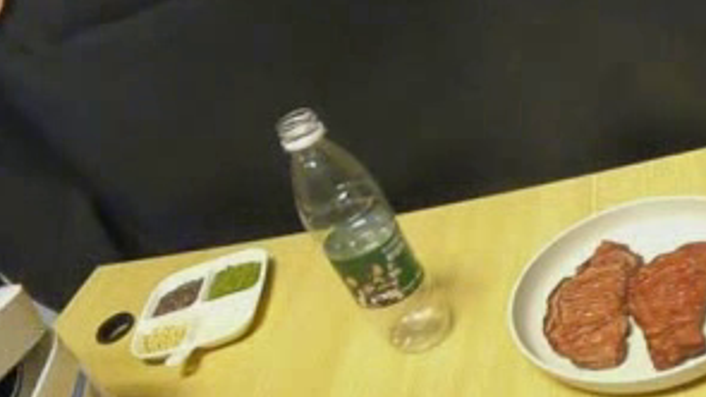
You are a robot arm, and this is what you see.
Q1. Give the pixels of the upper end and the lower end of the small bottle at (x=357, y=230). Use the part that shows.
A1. (x=289, y=112) and (x=431, y=345)

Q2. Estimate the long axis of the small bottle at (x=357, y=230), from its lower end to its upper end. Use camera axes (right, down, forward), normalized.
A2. [-0.44, -0.85, -0.31]

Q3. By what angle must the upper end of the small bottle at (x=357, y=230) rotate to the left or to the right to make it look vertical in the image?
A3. Turn it 31° to the right.

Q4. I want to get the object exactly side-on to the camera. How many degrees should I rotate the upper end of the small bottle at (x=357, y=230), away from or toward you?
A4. Turn it 21° away from me.

